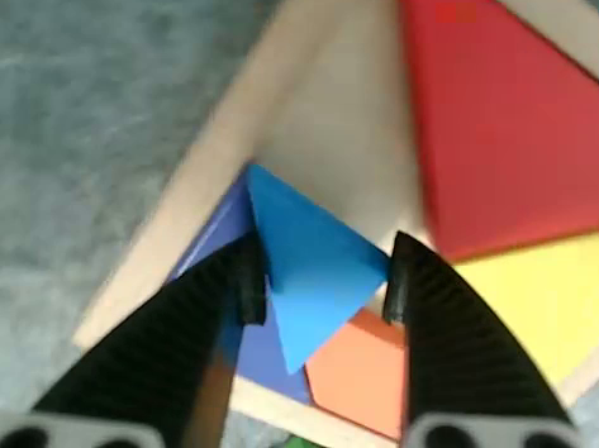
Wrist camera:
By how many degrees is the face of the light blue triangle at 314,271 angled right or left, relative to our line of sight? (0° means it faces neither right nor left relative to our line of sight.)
0 degrees
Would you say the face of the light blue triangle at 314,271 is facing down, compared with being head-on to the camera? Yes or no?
Yes
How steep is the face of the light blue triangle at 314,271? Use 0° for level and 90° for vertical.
13 degrees
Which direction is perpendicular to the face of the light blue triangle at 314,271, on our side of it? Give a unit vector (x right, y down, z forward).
(-0.02, 0.35, -0.94)
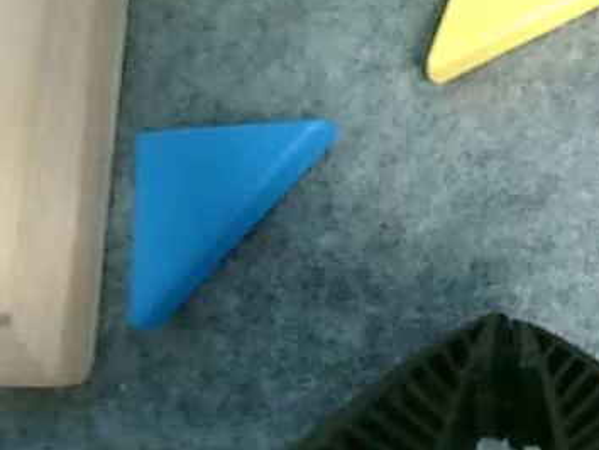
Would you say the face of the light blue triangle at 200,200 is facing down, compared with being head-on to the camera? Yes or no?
No
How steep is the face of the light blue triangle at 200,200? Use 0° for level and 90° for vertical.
2 degrees
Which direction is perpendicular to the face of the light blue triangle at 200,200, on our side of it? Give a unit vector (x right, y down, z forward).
(-0.32, -0.10, -0.94)
